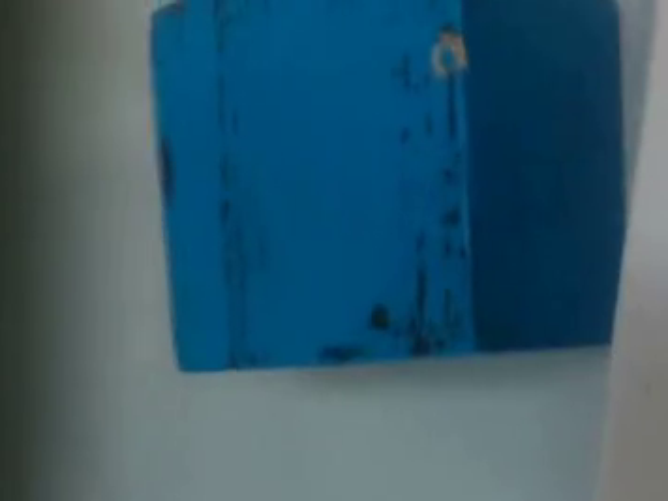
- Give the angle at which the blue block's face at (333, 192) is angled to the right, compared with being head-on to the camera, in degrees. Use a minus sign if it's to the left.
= -35
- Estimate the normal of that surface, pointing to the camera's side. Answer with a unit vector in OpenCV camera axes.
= [-0.56, -0.05, -0.82]
